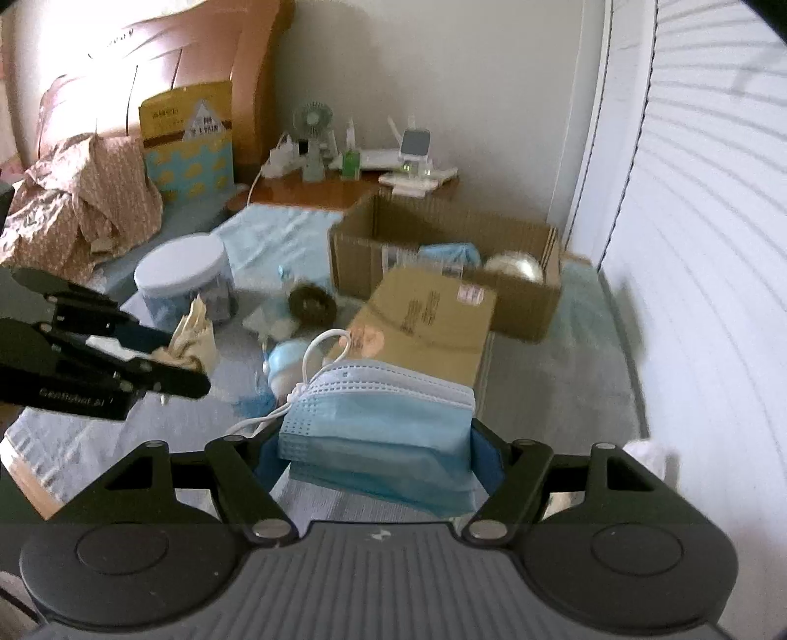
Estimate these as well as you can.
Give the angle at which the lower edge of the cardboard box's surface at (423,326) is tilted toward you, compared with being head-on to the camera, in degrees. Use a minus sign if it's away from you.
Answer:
50
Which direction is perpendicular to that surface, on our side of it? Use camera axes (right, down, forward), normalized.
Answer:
x=0.05, y=-0.77, z=-0.64
